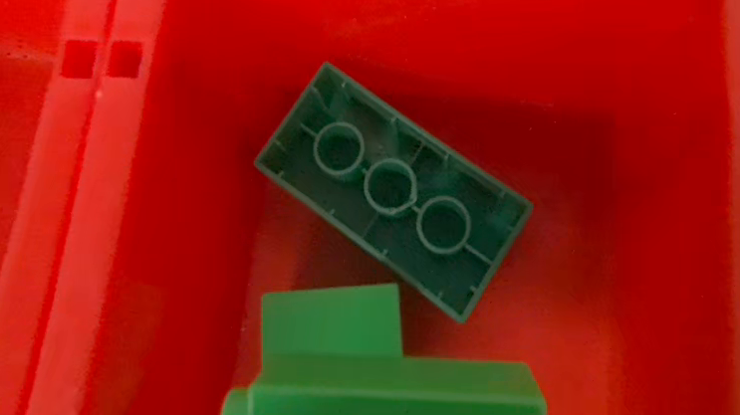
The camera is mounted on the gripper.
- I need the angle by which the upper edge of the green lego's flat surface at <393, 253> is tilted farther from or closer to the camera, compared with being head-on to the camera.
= 4° farther
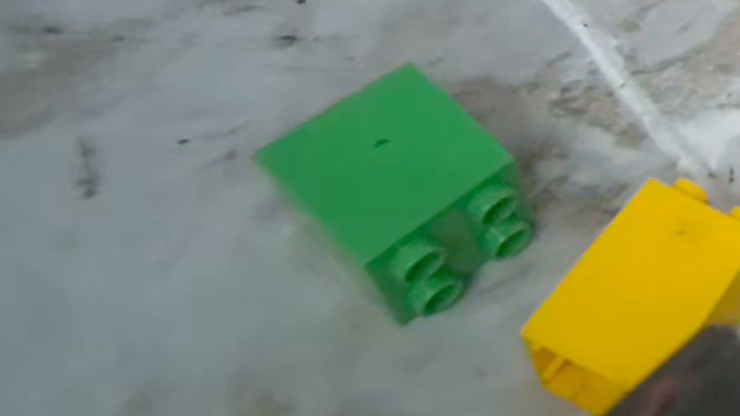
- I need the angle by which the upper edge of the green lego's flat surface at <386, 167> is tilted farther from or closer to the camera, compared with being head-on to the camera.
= 33° farther
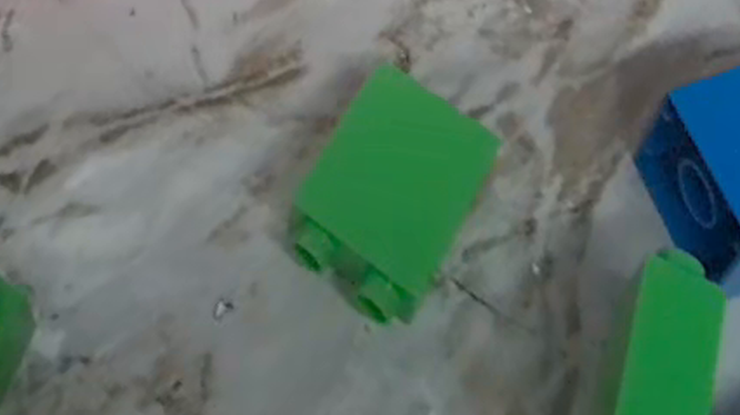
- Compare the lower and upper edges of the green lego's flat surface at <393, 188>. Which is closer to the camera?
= lower
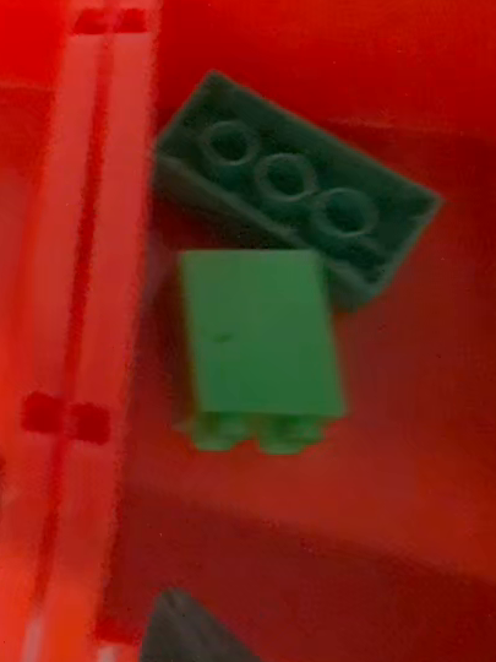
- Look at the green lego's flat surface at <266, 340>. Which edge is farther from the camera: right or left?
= right
